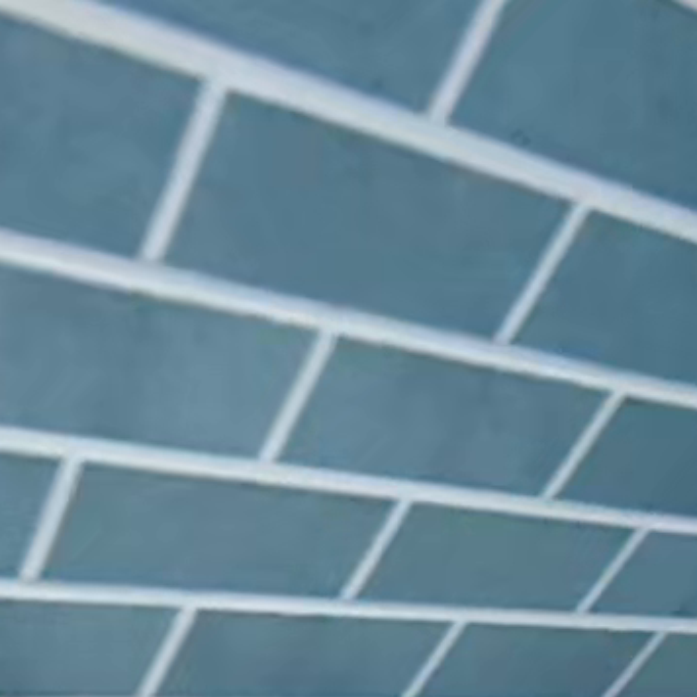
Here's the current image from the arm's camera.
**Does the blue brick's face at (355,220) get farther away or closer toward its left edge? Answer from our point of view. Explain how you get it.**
Normal (right, down, forward): (0.49, 0.58, -0.65)
Result: Closer.

